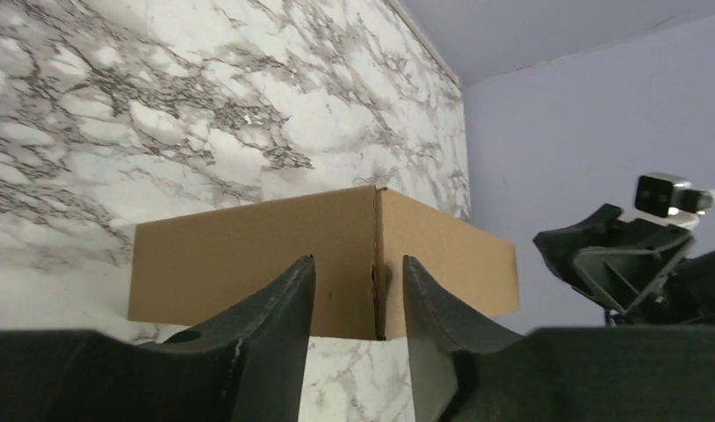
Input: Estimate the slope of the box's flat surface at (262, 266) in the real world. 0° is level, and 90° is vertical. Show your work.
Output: Normal (right, down, forward): [-0.55, -0.15, -0.82]
Up: [0.83, -0.12, -0.55]
Result: 90°
